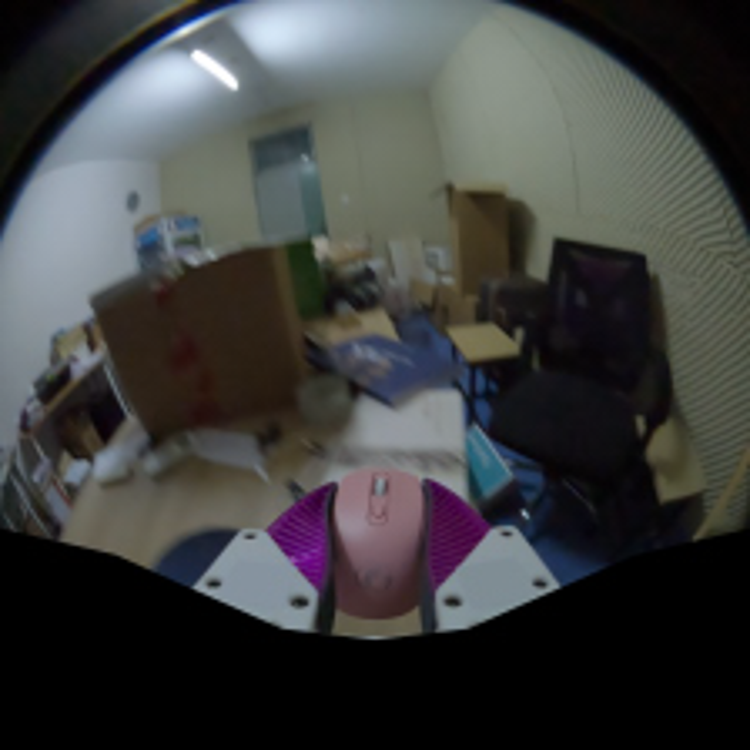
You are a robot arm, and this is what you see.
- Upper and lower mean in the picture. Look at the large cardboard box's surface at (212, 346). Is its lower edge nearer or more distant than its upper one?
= more distant
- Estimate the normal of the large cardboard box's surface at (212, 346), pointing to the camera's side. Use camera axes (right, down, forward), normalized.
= [0.25, 0.43, -0.87]
